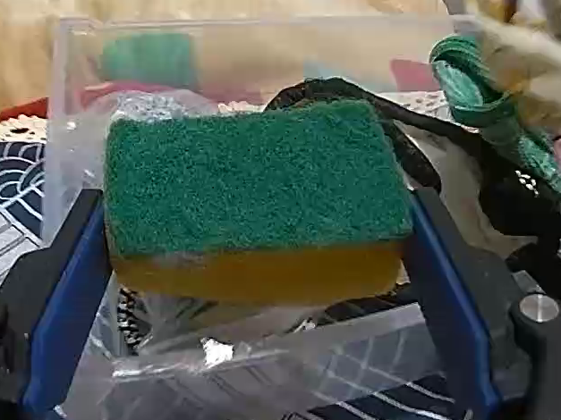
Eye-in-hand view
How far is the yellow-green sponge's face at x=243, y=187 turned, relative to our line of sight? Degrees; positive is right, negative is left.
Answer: 6
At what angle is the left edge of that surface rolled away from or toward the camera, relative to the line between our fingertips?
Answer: Toward the camera by 6°.
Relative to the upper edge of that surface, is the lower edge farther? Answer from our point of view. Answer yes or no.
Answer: No.
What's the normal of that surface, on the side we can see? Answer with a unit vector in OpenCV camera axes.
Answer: [0.15, -0.47, -0.87]
